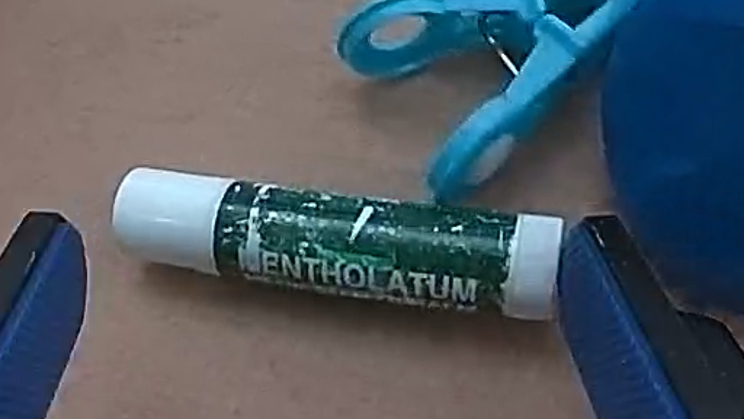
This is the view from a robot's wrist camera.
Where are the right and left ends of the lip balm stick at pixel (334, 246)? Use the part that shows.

(559, 274) and (110, 208)

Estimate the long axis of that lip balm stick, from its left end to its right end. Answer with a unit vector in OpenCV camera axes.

(0.96, 0.13, -0.24)

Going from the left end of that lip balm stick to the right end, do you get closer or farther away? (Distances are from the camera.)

Closer

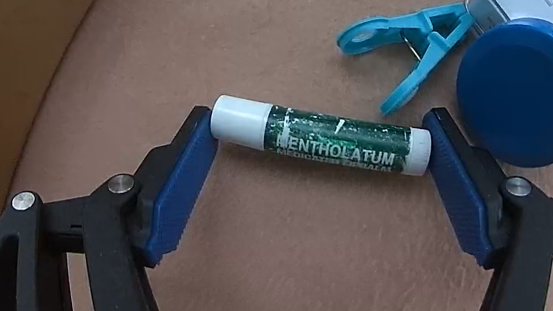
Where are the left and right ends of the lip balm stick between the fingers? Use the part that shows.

(211, 113) and (429, 155)

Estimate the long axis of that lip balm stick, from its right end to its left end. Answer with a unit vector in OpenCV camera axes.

(-0.96, -0.22, 0.15)

